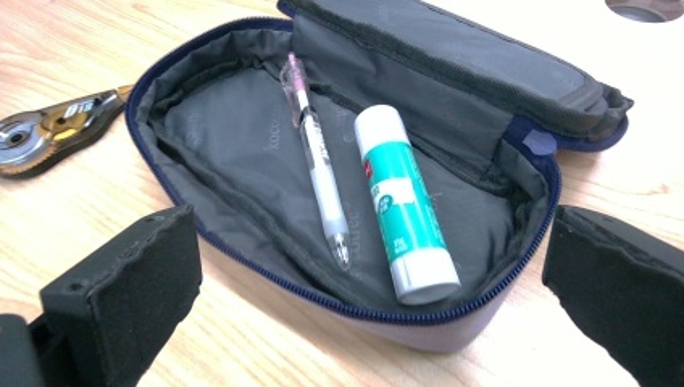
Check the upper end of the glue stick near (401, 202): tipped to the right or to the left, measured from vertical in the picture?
left
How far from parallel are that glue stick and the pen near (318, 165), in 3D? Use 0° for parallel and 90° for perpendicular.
5 degrees
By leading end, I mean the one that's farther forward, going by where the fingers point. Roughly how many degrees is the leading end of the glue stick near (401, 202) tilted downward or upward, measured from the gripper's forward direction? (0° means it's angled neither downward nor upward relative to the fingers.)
39 degrees up
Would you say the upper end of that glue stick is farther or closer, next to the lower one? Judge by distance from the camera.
farther
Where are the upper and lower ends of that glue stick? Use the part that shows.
(370, 107) and (433, 301)
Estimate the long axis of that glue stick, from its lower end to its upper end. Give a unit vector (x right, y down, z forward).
[-0.18, -0.82, 0.54]
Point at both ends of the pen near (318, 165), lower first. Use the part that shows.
(347, 269) and (287, 54)
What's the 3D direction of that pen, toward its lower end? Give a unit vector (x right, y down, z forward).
[0.25, 0.83, -0.50]
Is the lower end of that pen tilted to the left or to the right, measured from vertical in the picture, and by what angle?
16 degrees right
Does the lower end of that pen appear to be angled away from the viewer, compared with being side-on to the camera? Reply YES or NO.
NO
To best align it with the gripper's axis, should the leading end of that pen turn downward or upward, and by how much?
turn it 41 degrees down
